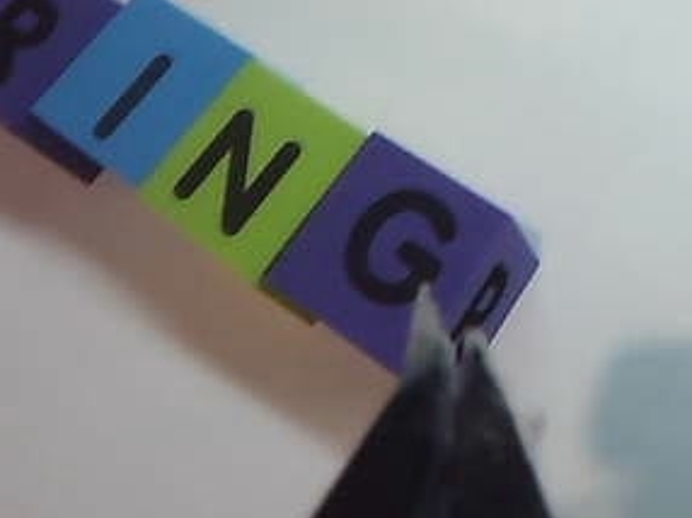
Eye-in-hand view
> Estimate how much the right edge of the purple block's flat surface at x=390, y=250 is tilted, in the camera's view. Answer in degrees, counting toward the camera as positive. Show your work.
Normal (right, down, forward): (-0.31, -0.27, -0.91)
Result: 17
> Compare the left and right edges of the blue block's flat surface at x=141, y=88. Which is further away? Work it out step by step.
Normal (right, down, forward): (-0.30, -0.27, -0.91)
Result: Left
